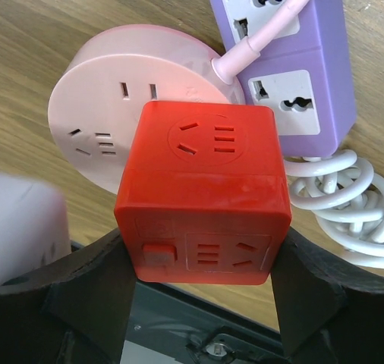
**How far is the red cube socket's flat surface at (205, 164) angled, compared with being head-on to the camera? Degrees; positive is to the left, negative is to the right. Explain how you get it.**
Normal (right, down, forward): (0.00, -0.61, -0.79)
Result: -2

